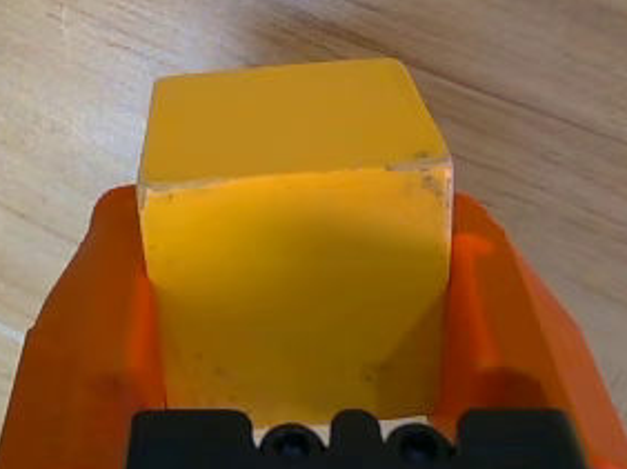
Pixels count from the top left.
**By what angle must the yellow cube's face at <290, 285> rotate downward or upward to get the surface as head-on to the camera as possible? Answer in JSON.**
{"turn": "up", "degrees": 33}

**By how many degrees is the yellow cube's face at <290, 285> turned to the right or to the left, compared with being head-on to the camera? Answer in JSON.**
{"direction": "right", "degrees": 2}

